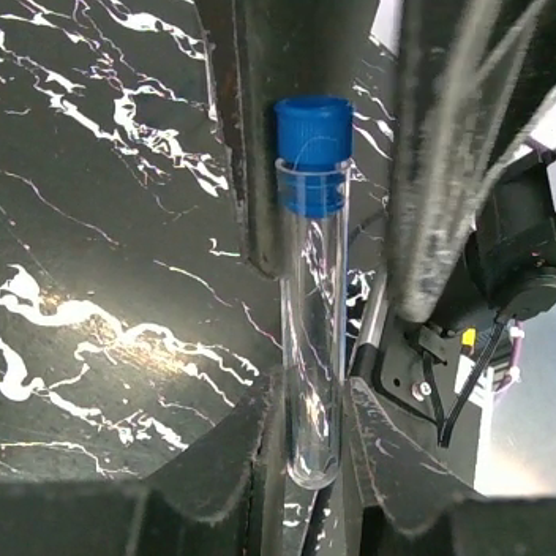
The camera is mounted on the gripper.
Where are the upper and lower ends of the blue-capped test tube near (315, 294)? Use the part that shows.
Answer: (314, 97) and (315, 488)
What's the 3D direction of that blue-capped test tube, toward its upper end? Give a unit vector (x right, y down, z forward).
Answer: x=-0.03, y=-0.89, z=-0.46
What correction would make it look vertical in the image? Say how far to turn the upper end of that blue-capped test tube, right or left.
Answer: 0°
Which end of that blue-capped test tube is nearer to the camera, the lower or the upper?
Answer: upper
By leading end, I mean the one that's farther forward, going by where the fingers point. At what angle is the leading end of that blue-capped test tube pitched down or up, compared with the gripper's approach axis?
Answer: 71° up
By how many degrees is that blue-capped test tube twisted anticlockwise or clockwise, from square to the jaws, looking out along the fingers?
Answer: 0°
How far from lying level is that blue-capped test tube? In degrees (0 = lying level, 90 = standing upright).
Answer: 42°
